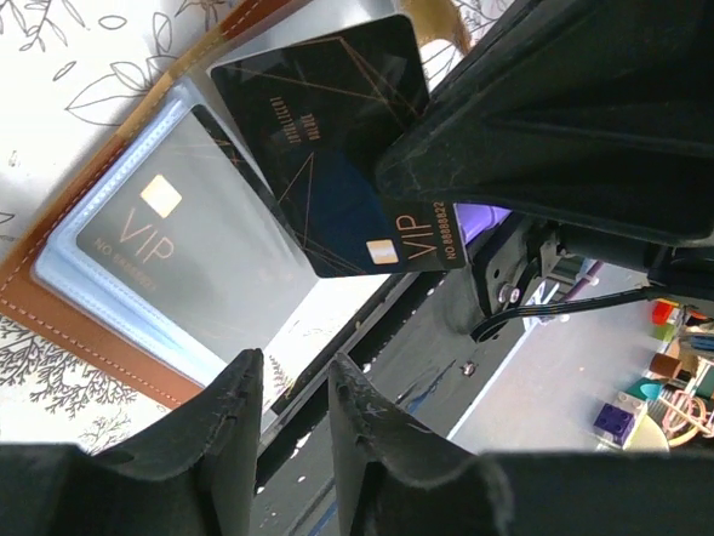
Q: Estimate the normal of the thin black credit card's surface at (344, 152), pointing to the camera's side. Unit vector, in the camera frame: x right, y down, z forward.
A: x=-0.16, y=0.70, z=-0.69
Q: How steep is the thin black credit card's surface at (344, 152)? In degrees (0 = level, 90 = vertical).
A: 59 degrees
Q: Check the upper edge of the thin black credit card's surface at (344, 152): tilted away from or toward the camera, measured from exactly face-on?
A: toward
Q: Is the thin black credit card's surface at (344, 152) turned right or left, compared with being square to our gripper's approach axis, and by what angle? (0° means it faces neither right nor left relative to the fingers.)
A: left by 13 degrees
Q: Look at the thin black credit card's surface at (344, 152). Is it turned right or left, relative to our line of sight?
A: left
